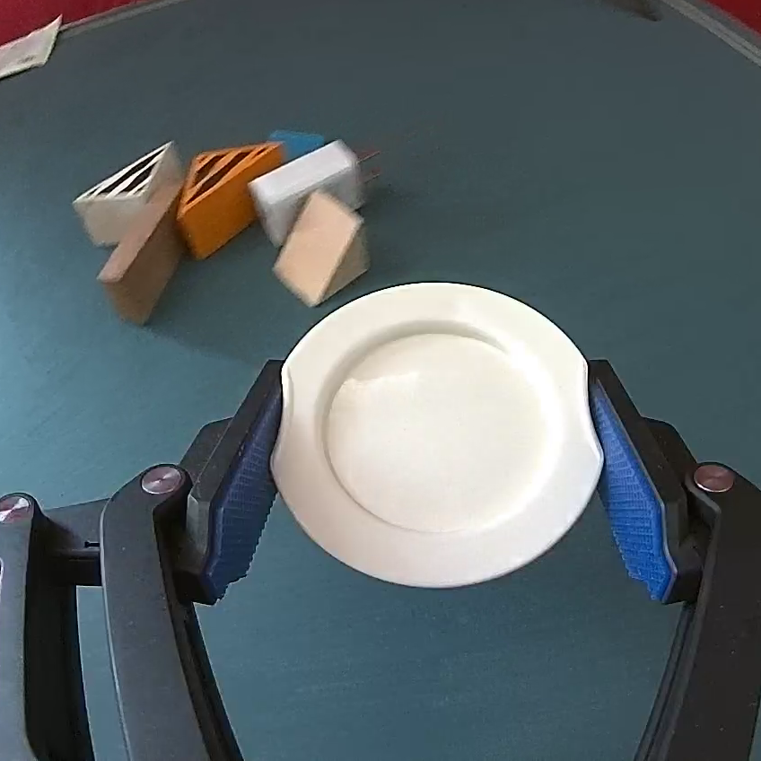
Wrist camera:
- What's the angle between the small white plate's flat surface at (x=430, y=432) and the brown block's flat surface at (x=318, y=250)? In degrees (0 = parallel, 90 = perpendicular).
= 43 deg
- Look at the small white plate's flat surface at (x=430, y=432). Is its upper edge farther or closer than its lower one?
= Farther
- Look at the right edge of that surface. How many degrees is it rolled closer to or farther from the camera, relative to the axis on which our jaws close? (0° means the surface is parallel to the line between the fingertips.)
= Farther from the camera by 2 deg
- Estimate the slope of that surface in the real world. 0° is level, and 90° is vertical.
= 6 deg
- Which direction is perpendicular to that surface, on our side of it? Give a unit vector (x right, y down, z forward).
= [-0.05, -0.43, -0.90]
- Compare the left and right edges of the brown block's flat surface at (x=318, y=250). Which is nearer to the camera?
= The right edge
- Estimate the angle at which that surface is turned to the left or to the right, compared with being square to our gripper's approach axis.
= To the left by 32 deg
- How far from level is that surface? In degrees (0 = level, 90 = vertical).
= 43 deg
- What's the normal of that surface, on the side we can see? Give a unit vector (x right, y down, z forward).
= [-0.58, 0.07, -0.81]
